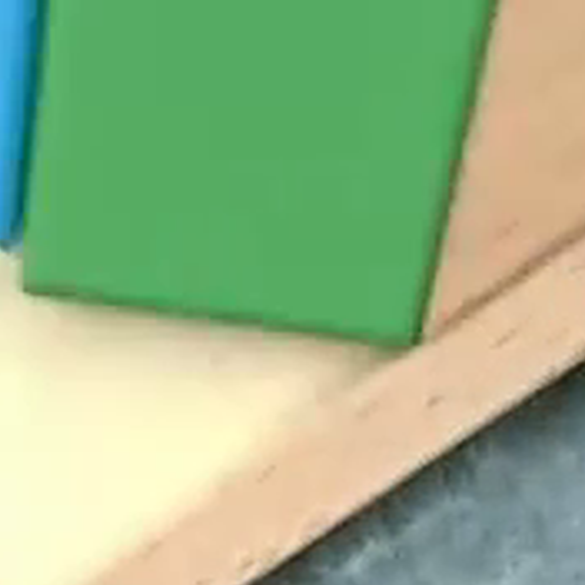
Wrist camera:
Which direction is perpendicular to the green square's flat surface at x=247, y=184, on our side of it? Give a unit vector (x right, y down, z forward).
x=0.05, y=0.17, z=-0.98

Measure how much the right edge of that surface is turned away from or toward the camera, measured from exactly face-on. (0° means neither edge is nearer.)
Away from the camera by 1 degree.

